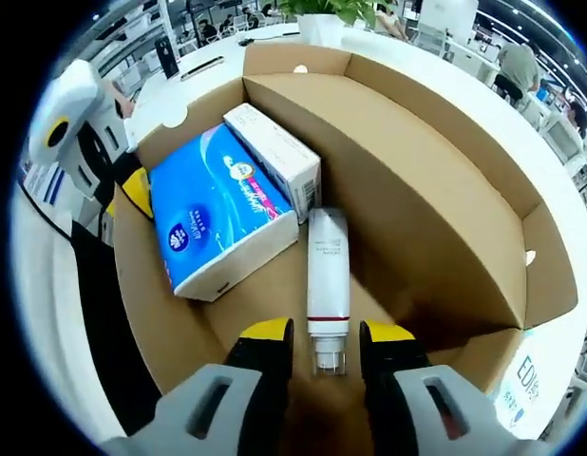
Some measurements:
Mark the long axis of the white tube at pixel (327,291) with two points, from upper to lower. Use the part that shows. (325,207) and (328,375)
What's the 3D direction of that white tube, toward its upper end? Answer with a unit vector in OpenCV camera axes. x=0.03, y=-0.94, z=0.34
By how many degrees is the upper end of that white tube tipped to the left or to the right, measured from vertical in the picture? 1° to the left
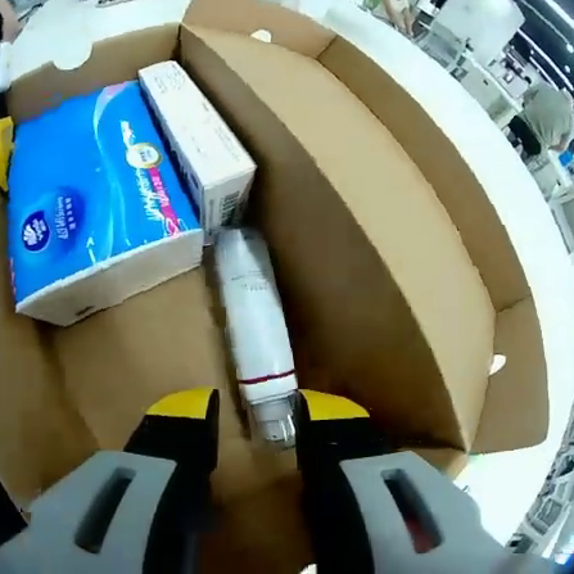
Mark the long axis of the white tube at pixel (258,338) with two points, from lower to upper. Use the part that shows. (280,448) and (235,228)
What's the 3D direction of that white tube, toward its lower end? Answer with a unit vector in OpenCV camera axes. x=0.23, y=0.96, z=-0.16
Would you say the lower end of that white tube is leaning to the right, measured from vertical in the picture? yes
